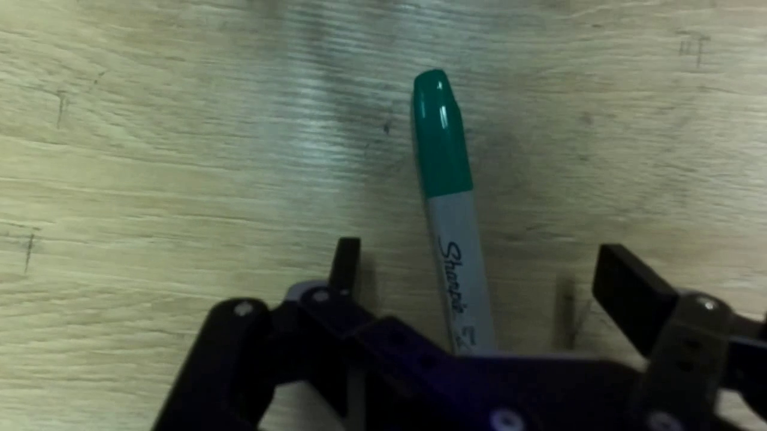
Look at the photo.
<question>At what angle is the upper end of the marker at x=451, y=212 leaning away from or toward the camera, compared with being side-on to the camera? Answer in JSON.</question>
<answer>{"direction": "toward", "degrees": 2}</answer>
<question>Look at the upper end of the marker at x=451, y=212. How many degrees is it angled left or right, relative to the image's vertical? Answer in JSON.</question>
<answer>{"direction": "left", "degrees": 9}</answer>
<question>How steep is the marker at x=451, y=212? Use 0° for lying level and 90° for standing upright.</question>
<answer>1 degree</answer>
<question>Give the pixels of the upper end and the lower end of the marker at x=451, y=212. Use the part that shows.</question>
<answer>x=428, y=70 and x=473, y=355</answer>
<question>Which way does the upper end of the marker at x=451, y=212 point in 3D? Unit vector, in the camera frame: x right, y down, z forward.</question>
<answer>[-0.16, -0.99, -0.02]</answer>
